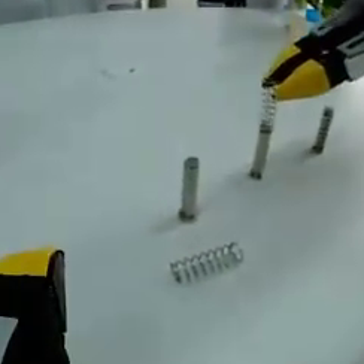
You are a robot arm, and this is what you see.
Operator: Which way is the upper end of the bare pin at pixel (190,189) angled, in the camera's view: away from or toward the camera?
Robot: Toward the camera
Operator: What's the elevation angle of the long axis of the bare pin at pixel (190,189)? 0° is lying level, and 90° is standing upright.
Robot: 89 degrees
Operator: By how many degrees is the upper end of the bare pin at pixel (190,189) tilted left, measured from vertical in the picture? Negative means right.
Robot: -4
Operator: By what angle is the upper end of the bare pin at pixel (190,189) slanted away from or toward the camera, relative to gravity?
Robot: 0 degrees
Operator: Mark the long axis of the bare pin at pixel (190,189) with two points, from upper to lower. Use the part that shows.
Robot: (192,157) and (188,222)
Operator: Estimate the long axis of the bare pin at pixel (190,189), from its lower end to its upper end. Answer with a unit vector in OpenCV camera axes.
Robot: [0.04, -0.77, -0.64]
